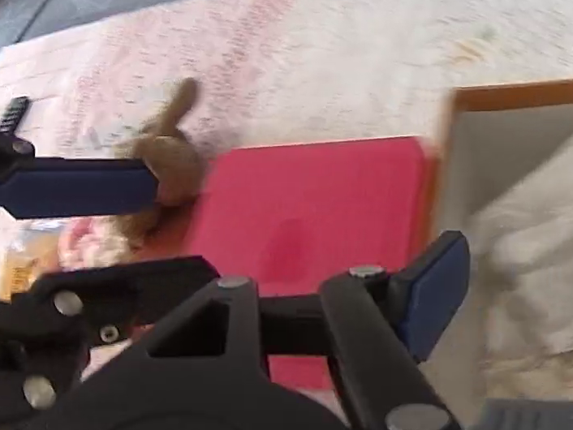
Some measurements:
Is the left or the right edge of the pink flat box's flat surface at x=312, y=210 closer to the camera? The right edge
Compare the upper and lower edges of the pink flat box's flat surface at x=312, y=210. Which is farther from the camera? The upper edge
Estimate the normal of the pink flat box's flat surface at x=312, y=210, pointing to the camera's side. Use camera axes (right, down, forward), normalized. [-0.46, -0.51, -0.72]
